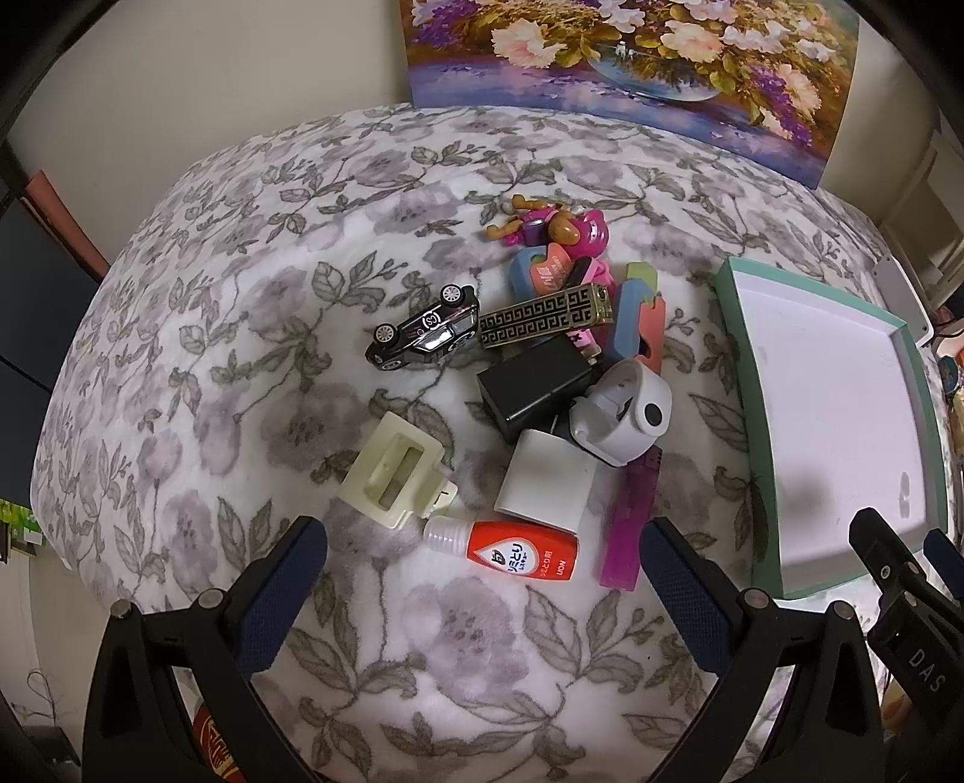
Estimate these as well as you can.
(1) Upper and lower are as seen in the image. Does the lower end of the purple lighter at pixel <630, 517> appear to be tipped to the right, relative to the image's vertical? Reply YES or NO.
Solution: NO
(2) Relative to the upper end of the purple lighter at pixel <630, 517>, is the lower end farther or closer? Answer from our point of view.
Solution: closer
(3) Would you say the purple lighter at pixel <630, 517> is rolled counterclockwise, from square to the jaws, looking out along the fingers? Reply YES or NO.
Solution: NO
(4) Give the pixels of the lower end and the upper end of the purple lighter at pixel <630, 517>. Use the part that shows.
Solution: <610, 588> and <646, 444>
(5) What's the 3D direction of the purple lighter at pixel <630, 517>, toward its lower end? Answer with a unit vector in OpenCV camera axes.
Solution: x=-0.33, y=0.87, z=-0.37
